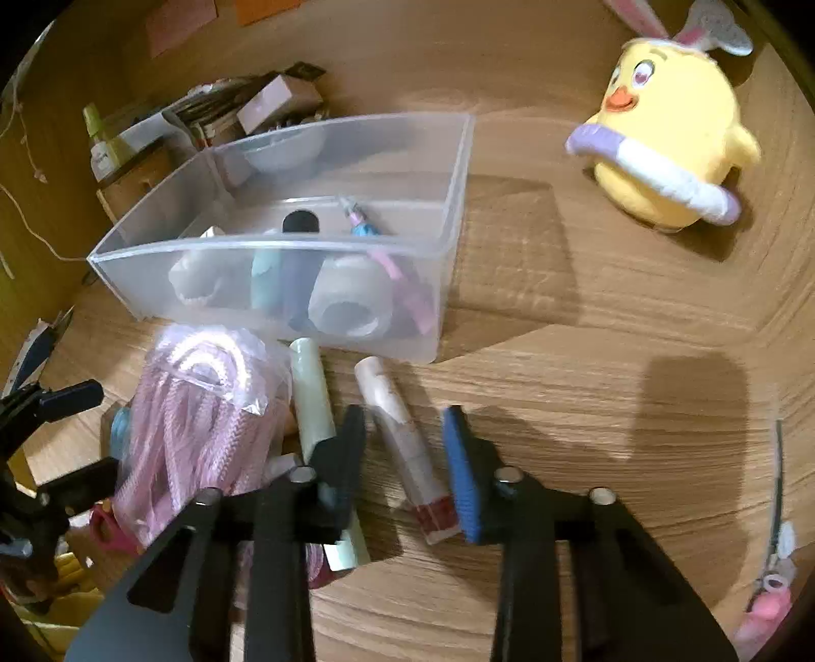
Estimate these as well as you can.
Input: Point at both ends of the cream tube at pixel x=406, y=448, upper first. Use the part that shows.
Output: x=366, y=358 and x=448, y=537
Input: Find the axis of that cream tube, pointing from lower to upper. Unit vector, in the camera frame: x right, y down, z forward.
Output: (-0.39, -0.69, 0.61)
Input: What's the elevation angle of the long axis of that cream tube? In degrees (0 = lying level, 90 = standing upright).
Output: 2 degrees
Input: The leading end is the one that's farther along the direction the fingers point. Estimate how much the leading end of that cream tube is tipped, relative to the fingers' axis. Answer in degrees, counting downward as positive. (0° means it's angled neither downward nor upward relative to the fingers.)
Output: -34
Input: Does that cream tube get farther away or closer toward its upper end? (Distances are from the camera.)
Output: farther away
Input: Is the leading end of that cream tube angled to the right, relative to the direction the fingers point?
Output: no
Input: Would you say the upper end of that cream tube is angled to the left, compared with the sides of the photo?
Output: yes
